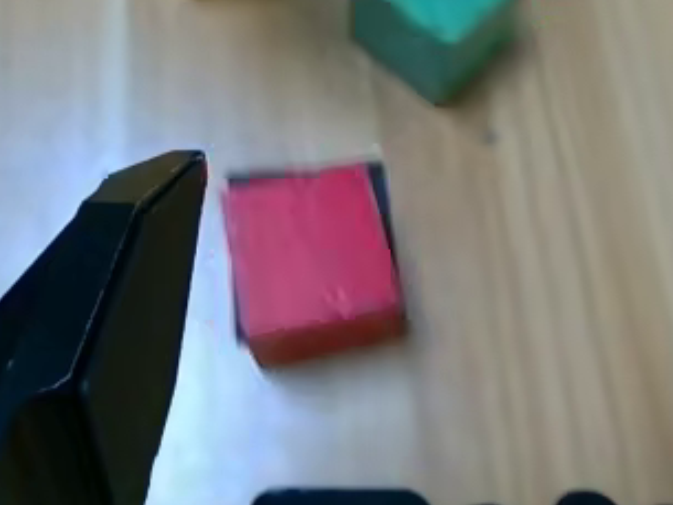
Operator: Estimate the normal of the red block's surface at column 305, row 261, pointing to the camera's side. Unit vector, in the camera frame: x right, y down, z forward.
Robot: [-0.01, -0.26, -0.96]
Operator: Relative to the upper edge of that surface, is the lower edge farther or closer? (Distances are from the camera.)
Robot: Closer.
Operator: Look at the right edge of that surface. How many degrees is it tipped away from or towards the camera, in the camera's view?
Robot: Towards by 3°.
